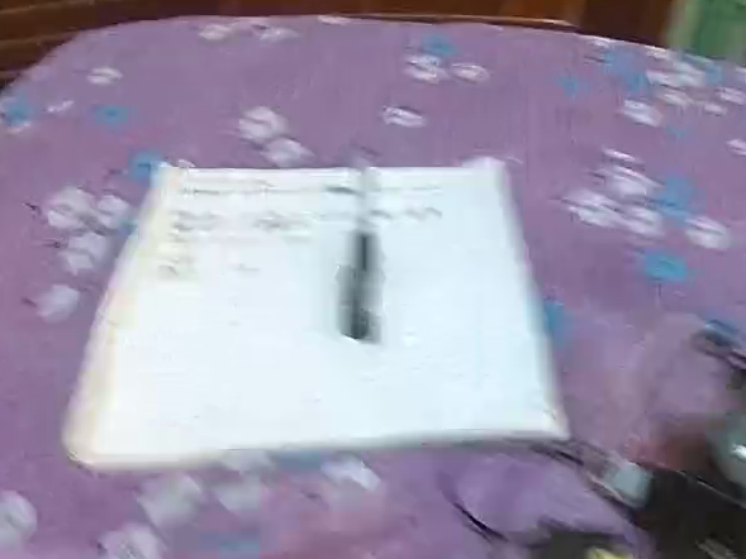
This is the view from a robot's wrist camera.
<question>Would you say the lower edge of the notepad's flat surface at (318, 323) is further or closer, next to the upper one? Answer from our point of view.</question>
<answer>Closer</answer>
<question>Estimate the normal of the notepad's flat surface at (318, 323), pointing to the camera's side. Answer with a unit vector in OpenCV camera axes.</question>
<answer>x=0.01, y=-0.81, z=-0.59</answer>
